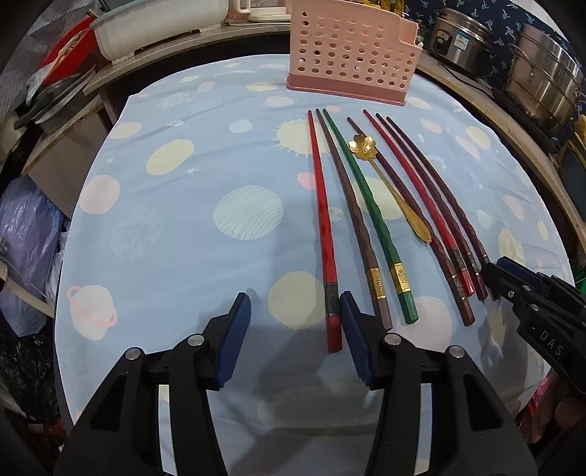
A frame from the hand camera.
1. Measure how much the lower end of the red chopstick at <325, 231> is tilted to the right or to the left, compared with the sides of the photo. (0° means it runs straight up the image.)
Right by 6°.
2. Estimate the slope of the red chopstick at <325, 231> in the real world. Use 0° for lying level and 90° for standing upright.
0°.
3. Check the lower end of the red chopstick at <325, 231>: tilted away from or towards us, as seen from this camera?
Towards.
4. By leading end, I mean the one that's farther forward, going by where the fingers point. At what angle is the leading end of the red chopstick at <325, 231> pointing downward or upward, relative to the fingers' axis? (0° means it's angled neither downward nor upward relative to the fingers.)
Up by 45°.
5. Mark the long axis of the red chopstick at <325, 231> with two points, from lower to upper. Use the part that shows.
<335, 352> and <308, 110>
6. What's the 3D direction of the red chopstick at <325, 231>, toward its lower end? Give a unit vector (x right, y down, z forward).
(0.02, 0.87, -0.50)
